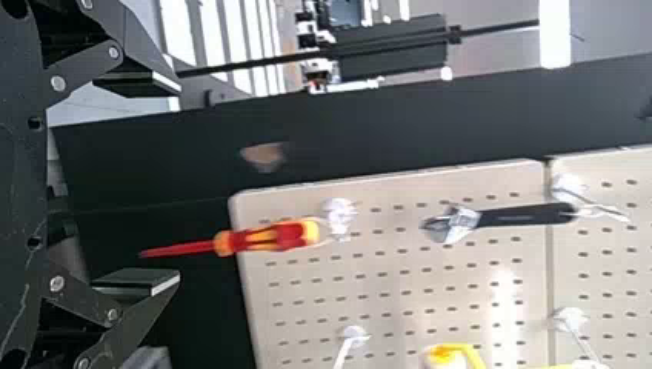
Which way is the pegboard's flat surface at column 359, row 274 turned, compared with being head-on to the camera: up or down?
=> Down.
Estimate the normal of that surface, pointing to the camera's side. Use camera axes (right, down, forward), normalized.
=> x=-0.09, y=0.16, z=-0.98
